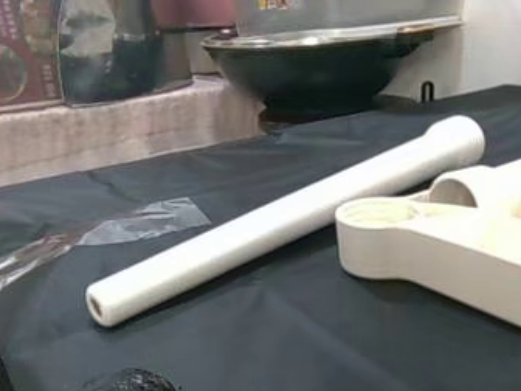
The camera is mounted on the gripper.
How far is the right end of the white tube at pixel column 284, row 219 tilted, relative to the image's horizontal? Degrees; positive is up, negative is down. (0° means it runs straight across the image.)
25
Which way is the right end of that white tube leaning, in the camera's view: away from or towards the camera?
Away.
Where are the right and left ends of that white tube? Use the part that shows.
column 481, row 129 and column 89, row 310
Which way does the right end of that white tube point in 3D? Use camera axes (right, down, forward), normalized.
[0.75, -0.32, 0.58]
